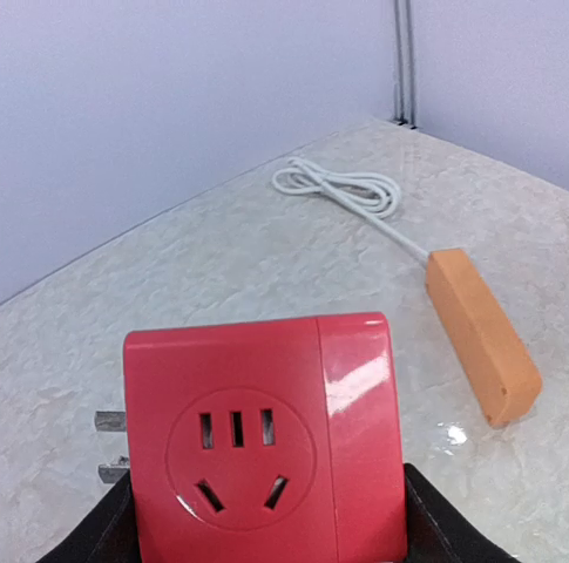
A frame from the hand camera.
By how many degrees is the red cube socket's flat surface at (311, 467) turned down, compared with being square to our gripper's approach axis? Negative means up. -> -41
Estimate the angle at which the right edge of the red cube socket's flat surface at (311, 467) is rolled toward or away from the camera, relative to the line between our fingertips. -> 1° toward the camera
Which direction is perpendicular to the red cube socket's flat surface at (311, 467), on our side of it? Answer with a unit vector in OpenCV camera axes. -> (0.02, -0.27, -0.96)
